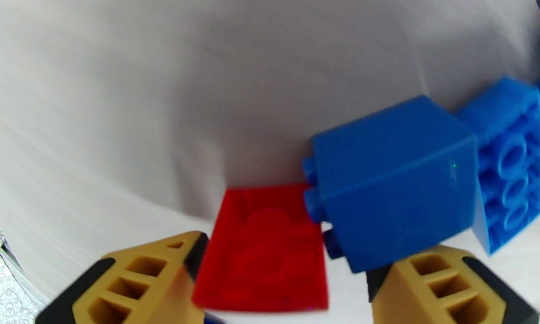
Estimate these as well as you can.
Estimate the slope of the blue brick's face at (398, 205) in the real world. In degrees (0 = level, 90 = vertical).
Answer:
3 deg.
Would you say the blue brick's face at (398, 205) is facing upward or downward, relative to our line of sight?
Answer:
Down.
